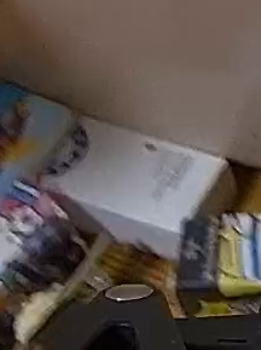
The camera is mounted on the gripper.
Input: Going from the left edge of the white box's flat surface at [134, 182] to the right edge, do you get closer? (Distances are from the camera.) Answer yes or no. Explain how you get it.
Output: Normal (right, down, forward): [-0.33, -0.64, -0.69]
Result: yes
